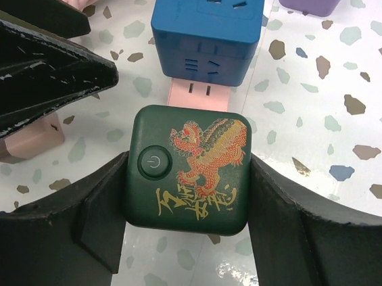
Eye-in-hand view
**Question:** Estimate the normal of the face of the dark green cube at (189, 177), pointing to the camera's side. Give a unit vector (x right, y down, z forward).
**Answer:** x=0.00, y=-0.20, z=-0.98

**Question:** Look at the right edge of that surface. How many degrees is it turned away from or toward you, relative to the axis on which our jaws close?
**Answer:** Toward me by 1°.

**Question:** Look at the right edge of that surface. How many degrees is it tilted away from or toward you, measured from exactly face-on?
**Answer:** Toward me by 1°.

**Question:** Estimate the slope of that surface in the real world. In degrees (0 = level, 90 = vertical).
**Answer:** 2°.

